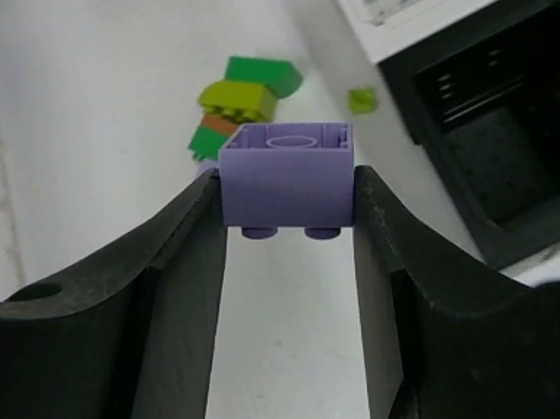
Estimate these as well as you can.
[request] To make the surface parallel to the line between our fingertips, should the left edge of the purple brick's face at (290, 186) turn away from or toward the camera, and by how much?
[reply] Turn it 3° toward the camera.
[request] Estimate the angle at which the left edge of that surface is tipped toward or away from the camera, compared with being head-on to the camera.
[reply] 5° away from the camera.
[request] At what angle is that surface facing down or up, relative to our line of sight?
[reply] 14° down.
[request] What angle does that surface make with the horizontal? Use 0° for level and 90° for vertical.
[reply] 29°.
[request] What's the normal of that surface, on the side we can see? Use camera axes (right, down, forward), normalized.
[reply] [-0.11, 0.27, -0.96]
